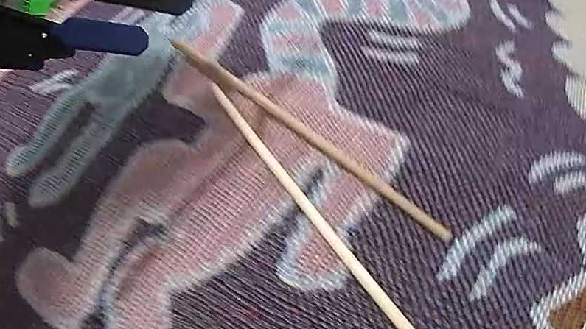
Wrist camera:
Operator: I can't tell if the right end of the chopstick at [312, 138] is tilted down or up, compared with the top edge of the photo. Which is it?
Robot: Down.
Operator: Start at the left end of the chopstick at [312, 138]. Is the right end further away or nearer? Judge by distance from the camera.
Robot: Nearer.
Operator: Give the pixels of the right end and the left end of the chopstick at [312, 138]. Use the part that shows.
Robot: [452, 239] and [172, 41]
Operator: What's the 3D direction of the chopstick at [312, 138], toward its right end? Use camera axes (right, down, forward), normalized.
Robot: x=0.67, y=0.51, z=-0.54
